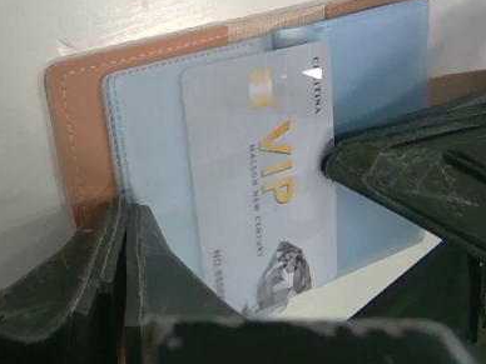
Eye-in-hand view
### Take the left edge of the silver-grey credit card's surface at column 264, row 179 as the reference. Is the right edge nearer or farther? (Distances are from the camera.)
farther

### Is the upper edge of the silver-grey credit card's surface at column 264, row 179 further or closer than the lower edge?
closer

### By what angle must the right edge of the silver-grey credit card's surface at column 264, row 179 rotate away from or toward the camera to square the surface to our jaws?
turn it toward the camera by 30°

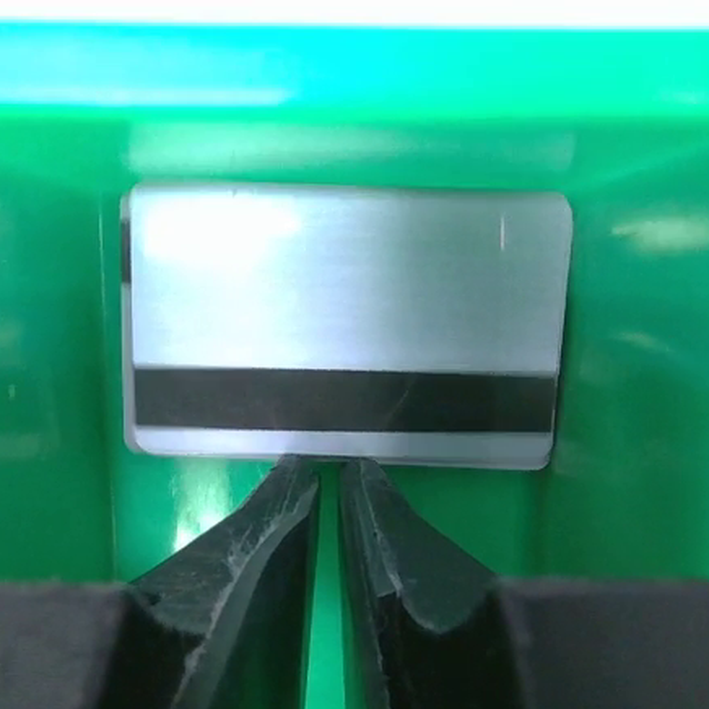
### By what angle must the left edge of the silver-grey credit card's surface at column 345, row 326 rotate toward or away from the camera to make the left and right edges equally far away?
0°

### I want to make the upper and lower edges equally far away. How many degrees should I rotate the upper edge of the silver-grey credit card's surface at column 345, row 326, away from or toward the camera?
turn it away from the camera by 8°

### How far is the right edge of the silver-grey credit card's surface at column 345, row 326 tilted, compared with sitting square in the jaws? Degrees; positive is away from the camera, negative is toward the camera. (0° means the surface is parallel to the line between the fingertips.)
-1

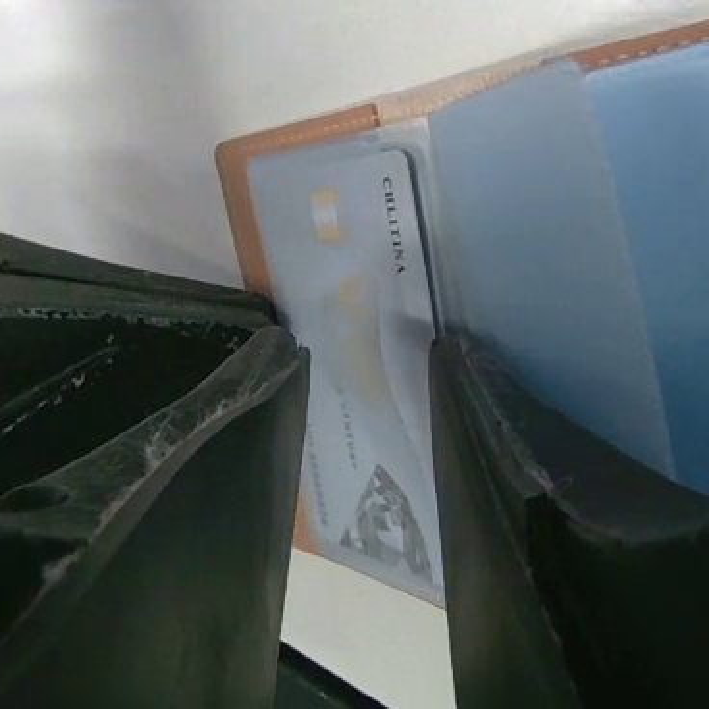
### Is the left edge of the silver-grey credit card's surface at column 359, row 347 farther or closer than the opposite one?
farther

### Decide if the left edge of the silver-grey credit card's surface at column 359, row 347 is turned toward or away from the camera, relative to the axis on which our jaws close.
away

